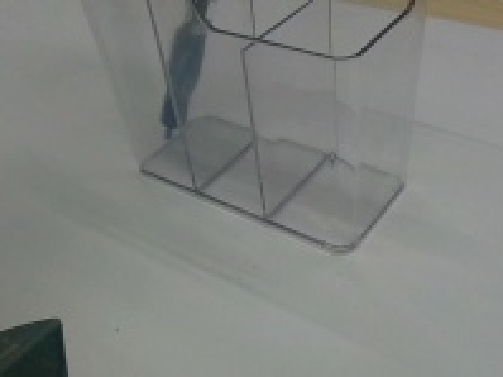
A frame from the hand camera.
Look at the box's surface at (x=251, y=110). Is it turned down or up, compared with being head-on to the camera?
Down.
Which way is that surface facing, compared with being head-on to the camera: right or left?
Left.
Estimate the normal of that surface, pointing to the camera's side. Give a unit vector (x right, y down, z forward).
[-0.59, 0.57, -0.58]
